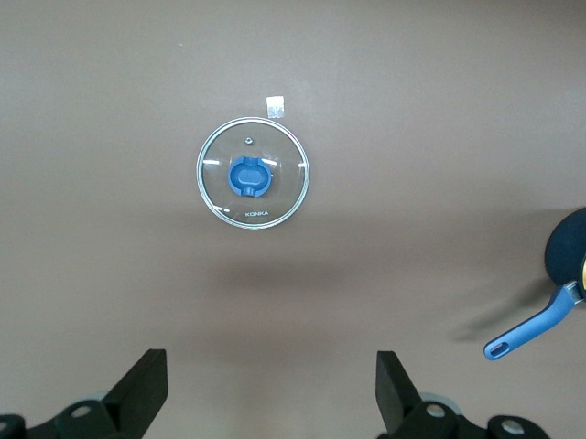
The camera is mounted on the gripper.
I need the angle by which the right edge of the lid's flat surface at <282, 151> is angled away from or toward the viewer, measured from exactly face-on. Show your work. Normal (right, down, forward): [0.03, 0.19, -0.98]
Result: 0°
